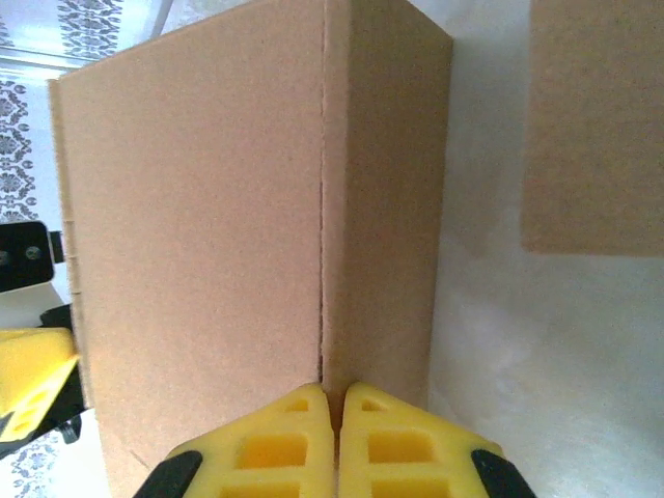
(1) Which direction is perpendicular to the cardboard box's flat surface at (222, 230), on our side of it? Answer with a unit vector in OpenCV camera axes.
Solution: [-0.64, 0.15, -0.76]
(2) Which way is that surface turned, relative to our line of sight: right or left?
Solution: left
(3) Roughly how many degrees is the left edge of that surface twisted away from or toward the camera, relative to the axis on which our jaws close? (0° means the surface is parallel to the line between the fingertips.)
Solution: 40 degrees away
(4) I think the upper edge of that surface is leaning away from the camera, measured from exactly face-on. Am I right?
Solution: no
